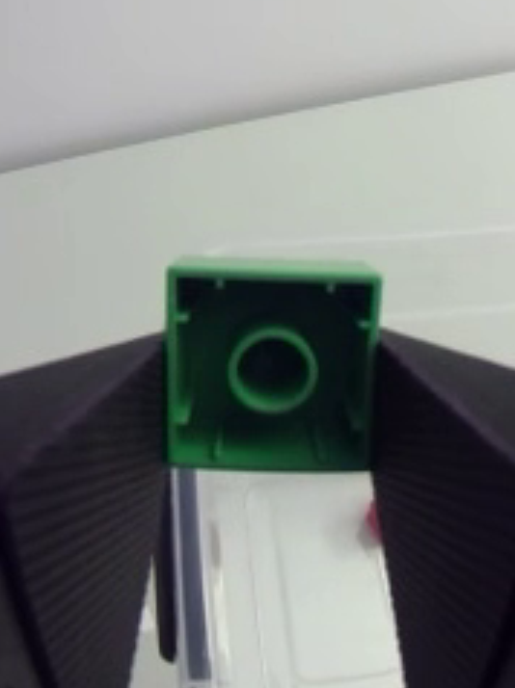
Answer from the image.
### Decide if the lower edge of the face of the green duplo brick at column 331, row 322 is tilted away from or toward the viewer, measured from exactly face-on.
Away.

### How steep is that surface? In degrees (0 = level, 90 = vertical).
49°.

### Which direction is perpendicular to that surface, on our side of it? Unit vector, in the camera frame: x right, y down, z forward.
(-0.01, 0.25, -0.97)

